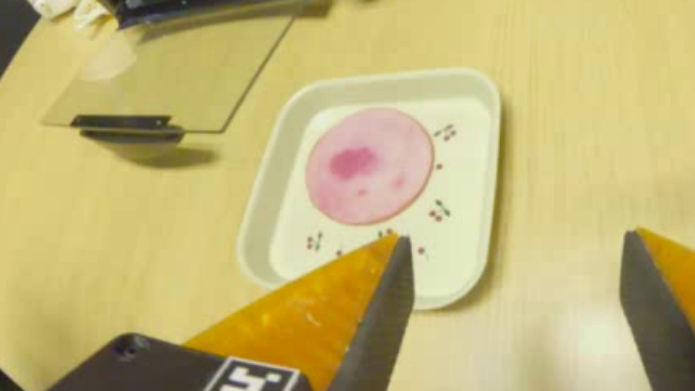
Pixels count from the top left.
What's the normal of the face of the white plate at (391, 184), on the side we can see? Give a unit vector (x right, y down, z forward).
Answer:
[-0.48, -0.37, -0.79]
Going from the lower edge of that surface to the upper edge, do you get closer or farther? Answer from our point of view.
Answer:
Farther
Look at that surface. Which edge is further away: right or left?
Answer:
Left
